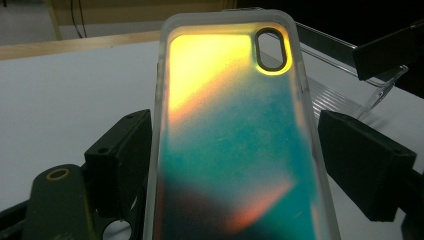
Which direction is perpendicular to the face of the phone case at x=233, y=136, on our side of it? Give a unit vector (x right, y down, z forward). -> x=-0.02, y=-0.34, z=-0.94
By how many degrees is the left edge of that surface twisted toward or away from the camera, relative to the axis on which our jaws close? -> away by 1°
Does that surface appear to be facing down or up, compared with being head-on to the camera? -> up
